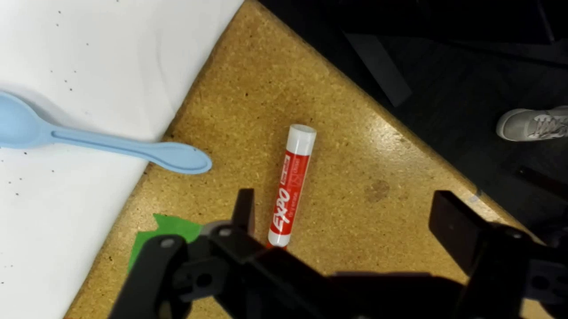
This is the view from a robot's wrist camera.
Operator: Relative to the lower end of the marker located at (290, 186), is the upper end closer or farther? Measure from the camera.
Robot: closer
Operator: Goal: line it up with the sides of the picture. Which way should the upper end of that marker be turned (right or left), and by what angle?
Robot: turn it left by 12°
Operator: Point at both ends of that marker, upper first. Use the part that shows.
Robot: (303, 125) and (277, 249)
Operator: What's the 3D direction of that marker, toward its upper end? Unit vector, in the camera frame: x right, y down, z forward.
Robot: (0.18, -0.93, -0.32)
